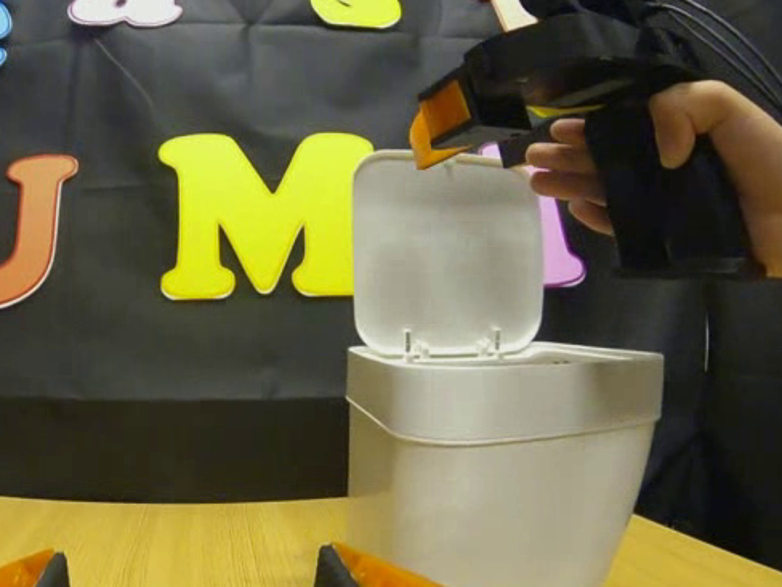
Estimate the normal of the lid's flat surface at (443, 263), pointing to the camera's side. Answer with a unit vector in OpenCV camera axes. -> (0.29, 0.05, -0.95)
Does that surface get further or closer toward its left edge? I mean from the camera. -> closer
